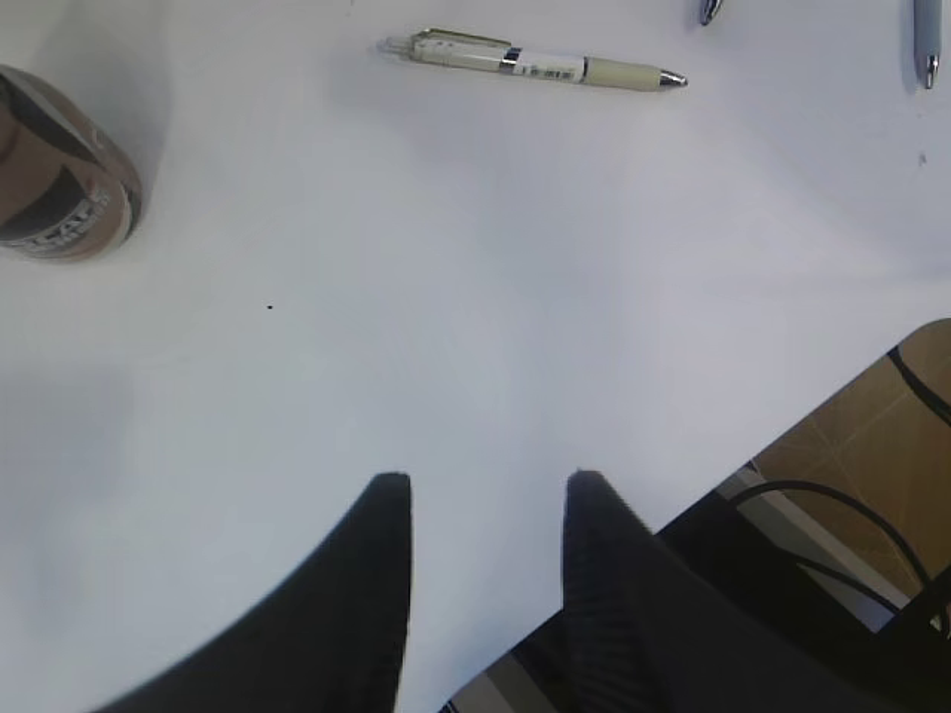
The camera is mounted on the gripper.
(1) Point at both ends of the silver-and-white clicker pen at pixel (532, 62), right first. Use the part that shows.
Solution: (686, 86) and (380, 38)
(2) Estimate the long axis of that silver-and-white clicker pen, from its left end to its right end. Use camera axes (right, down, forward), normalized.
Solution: [0.98, 0.09, 0.16]
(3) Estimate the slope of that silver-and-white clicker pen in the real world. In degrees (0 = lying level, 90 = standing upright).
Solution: 1 degree
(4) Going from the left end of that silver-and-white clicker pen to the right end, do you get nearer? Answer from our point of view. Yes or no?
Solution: No
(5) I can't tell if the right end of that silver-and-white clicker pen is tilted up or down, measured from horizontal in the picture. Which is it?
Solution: Down
